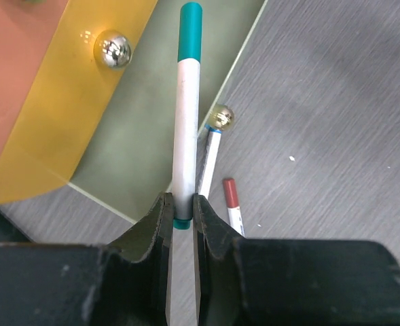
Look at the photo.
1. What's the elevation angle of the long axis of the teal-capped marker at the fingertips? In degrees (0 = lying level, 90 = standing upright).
1°
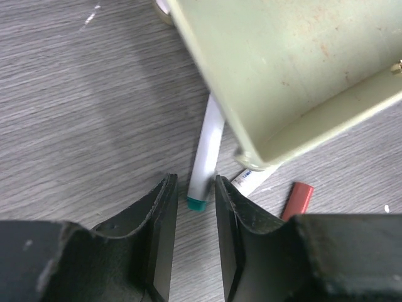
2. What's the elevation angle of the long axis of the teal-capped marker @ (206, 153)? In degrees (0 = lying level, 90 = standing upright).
1°
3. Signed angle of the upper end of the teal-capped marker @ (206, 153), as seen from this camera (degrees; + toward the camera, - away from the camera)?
-3
